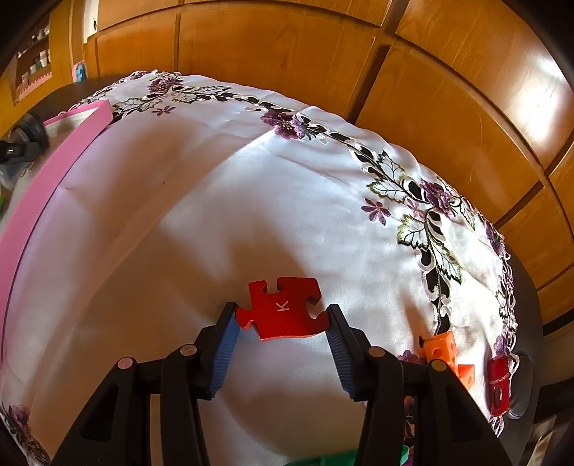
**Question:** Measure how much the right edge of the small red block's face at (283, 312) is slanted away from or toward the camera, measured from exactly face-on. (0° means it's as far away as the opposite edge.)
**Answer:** away by 1 degree

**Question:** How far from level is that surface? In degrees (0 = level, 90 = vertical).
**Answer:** 13 degrees

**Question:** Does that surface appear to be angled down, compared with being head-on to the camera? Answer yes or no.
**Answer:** no

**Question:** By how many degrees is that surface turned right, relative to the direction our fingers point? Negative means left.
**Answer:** 0

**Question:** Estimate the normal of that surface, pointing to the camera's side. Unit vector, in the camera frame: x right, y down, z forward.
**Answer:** x=0.02, y=-0.56, z=-0.83

